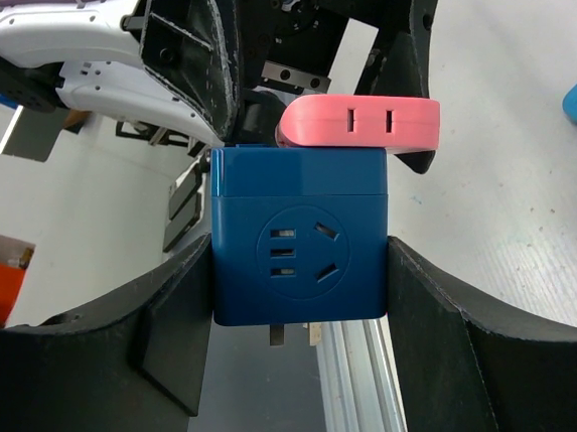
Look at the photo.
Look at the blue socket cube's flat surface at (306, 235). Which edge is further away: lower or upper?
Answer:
lower
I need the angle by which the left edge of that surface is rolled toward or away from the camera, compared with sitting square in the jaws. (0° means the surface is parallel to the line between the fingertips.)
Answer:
toward by 7°
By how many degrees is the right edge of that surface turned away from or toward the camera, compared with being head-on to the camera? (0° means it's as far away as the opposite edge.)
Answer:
away by 7°
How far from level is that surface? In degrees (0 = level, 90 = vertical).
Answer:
64°
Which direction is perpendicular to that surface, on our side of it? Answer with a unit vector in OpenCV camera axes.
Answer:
[0.08, 0.15, -0.99]
